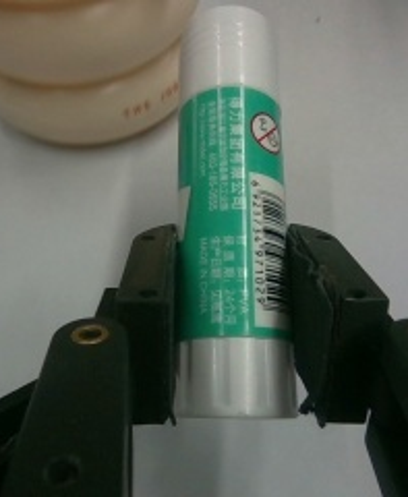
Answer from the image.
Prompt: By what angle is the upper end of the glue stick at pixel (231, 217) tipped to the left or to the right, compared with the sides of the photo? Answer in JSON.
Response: {"direction": "left", "degrees": 1}

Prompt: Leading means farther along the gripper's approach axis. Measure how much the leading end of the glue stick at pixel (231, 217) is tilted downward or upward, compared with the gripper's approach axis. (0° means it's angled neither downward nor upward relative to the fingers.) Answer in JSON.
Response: {"direction": "up", "degrees": 57}

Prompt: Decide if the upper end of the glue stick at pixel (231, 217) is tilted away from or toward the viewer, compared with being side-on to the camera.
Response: away

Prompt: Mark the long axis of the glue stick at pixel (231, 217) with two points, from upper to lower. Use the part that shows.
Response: (228, 6) and (233, 417)

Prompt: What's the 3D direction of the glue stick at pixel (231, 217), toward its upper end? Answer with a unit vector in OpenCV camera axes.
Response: x=0.01, y=-0.96, z=0.26

